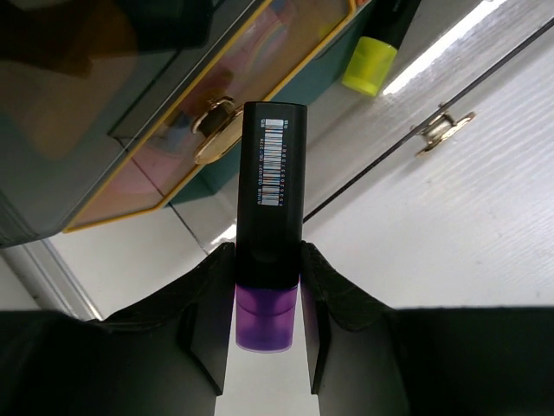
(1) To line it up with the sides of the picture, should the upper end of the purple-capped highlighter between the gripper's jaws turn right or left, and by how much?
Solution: Turn it left by 3 deg
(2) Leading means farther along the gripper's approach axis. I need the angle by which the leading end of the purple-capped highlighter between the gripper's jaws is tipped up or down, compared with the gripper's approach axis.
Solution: Up by 51 deg
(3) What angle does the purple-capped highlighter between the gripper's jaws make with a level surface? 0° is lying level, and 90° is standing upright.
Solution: 1 deg
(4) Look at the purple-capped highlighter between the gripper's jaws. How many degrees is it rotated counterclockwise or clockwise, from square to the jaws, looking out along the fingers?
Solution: Clockwise by 5 deg
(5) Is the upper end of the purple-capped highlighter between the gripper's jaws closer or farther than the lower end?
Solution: Closer
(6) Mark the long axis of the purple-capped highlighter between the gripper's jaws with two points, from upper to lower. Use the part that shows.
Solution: [276, 102] and [263, 351]
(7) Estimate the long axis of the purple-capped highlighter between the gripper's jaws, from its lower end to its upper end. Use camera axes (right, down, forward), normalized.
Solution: [0.05, -0.98, -0.19]
